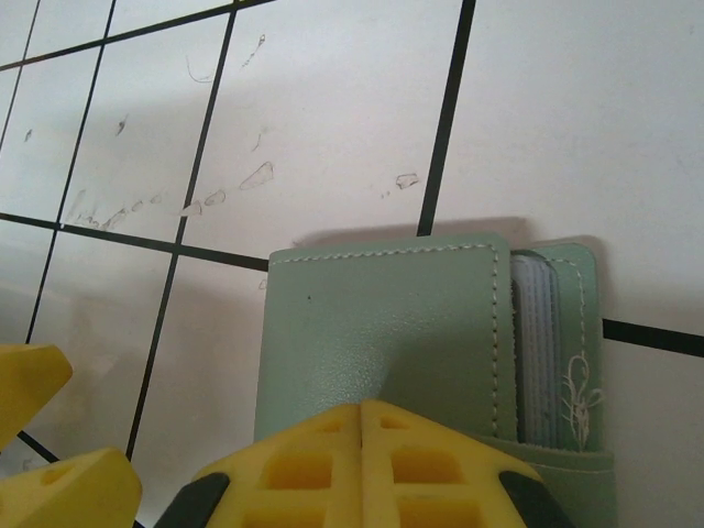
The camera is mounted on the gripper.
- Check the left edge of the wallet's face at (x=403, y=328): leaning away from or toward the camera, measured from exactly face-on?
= Away from the camera
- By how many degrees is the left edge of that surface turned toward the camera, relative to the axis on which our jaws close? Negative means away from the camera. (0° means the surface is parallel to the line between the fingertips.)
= -30
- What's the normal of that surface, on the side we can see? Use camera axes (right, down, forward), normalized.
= x=-0.51, y=-0.14, z=-0.85
